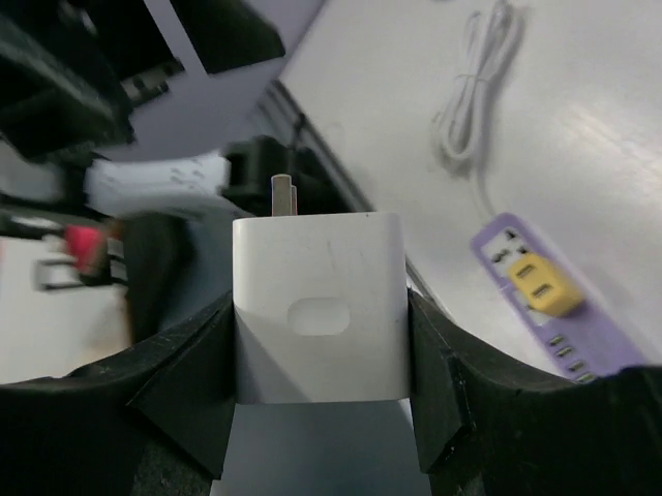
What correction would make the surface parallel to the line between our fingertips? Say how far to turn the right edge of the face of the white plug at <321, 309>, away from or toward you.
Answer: turn it away from me by 3°
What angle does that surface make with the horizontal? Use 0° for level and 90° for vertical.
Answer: 41°
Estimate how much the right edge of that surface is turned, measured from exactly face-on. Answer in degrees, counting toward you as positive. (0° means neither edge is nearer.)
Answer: 6
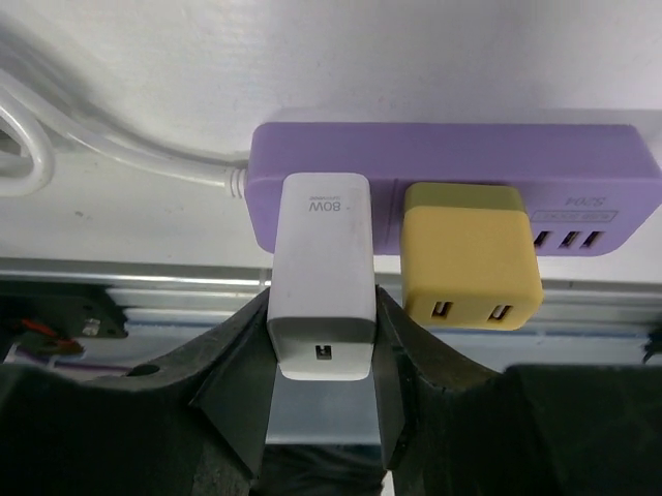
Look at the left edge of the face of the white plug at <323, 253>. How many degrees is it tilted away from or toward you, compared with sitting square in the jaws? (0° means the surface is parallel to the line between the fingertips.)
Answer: 0°
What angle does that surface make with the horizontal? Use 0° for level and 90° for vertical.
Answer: 86°
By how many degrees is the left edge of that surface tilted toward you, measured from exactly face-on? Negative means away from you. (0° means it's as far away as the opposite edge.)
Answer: -3
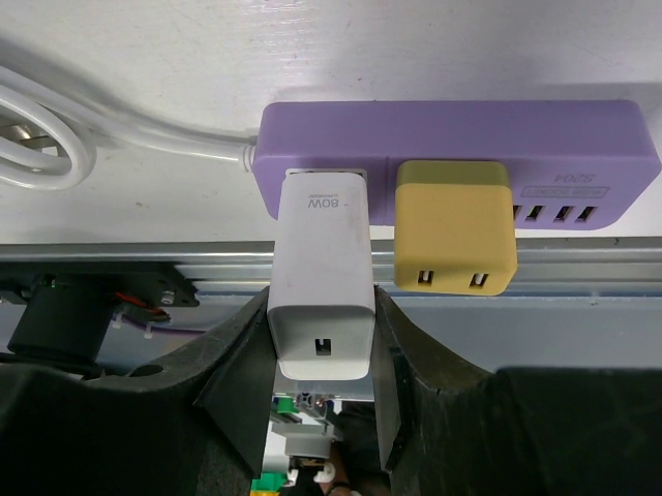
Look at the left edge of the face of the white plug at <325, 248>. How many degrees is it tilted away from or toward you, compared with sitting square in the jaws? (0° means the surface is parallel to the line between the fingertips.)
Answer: away by 1°
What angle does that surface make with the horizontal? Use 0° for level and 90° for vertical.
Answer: 83°
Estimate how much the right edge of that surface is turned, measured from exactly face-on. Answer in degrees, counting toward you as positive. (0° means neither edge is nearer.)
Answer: 4
